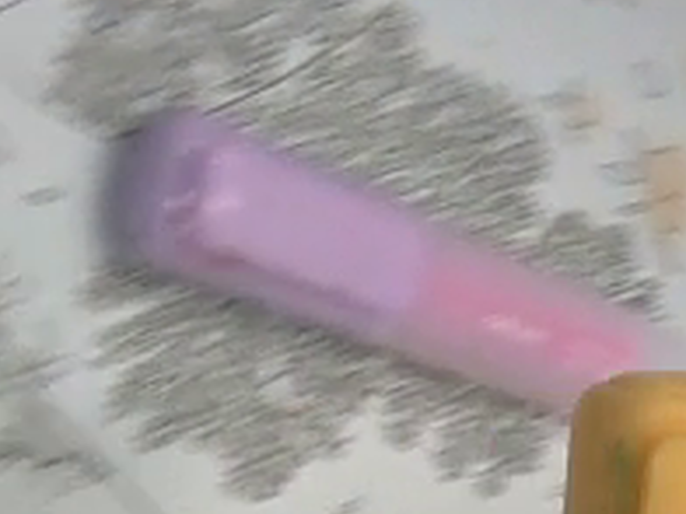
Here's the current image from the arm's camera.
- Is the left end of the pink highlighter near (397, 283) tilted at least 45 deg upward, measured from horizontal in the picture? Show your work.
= Ends: left (118, 171); right (650, 386)
Result: No
